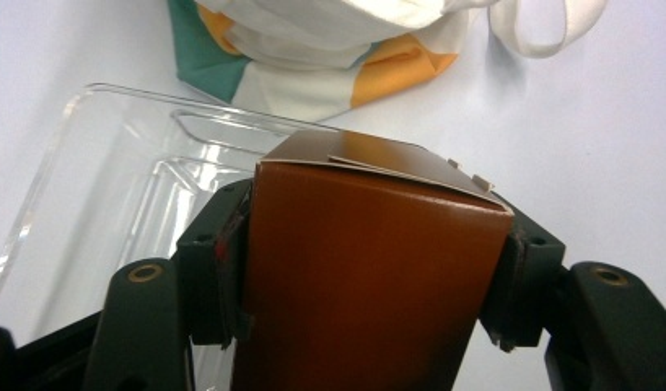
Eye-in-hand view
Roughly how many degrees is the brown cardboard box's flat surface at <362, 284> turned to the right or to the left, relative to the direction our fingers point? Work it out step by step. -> Normal (right, down, forward): x=-0.02, y=0.24, z=-0.97
Fingers: x=-0.03, y=-0.30, z=0.95
Result: to the left by 3°
